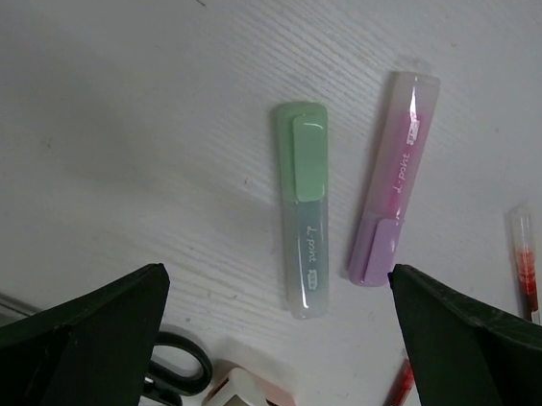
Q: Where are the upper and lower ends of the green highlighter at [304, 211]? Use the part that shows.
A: [300, 101] and [307, 319]
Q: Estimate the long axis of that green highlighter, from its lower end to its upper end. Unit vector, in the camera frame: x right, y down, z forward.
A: (-0.07, -0.91, -0.42)
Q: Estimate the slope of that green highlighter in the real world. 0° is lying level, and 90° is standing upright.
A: 6 degrees
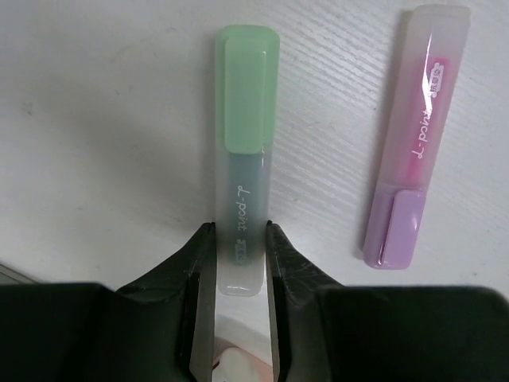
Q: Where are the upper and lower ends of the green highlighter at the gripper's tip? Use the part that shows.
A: [250, 25] and [240, 295]
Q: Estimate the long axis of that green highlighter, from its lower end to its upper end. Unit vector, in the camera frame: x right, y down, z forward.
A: (0.05, -0.91, -0.41)
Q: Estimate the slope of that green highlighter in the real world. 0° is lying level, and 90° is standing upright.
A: 5 degrees
